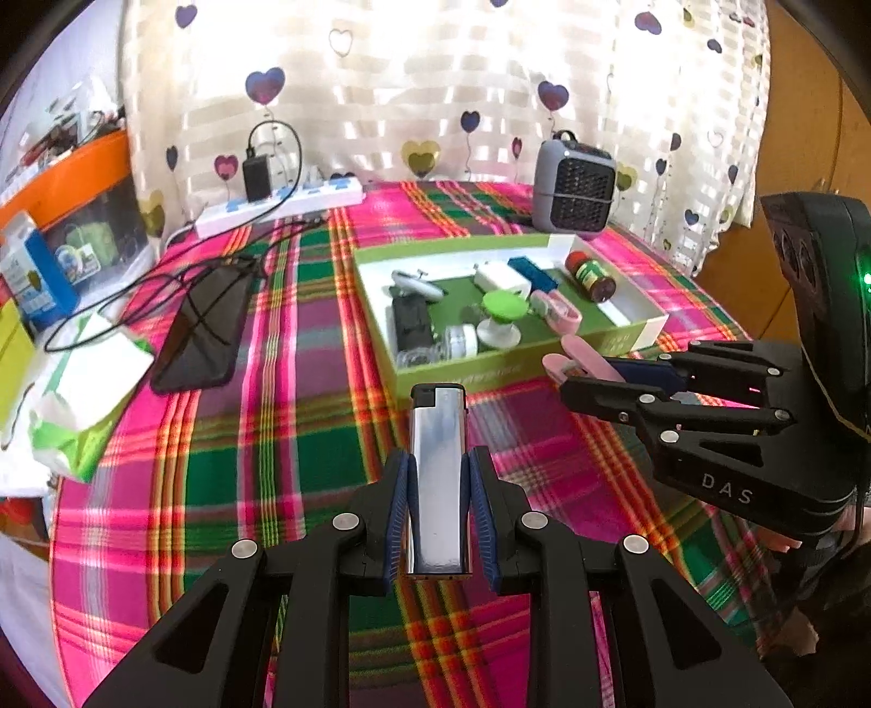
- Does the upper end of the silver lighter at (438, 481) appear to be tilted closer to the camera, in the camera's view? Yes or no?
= no
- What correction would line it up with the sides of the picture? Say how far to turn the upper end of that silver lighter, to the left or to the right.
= turn it left by 2°
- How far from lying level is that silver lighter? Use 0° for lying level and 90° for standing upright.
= 9°
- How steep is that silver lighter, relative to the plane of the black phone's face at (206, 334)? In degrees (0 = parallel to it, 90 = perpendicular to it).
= 8°
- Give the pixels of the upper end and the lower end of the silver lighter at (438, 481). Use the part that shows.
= (441, 383) and (435, 579)
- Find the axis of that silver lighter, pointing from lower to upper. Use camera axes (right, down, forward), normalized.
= [0.03, -0.81, 0.59]
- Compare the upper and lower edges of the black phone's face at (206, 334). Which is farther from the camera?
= upper
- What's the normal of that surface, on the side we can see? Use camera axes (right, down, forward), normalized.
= [0.08, -0.70, -0.71]
